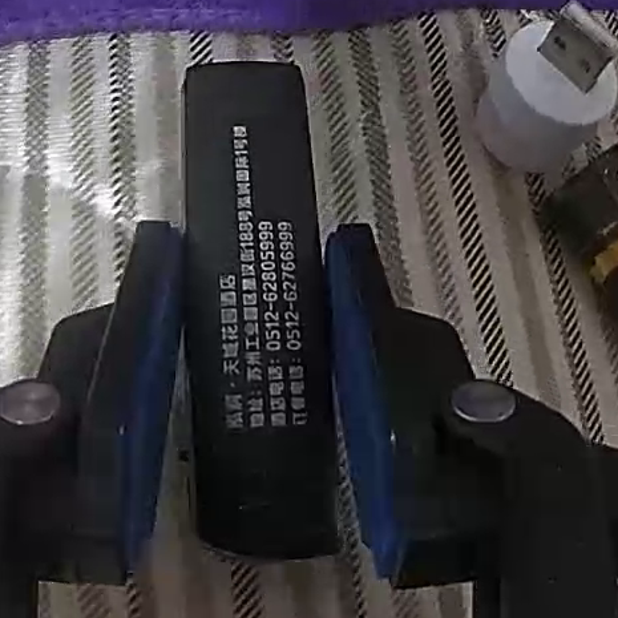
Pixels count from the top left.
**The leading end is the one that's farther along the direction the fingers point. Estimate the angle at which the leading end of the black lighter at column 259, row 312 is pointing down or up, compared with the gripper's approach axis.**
Up by 41°.

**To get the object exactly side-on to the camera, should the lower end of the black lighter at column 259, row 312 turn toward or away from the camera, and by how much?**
Turn it away from the camera by 16°.

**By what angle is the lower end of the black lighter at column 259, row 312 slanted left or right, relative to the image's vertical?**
Right by 2°.

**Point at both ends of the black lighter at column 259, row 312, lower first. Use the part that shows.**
column 267, row 562 and column 252, row 59

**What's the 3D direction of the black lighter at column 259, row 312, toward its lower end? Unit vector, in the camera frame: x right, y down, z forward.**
x=0.05, y=0.97, z=-0.25

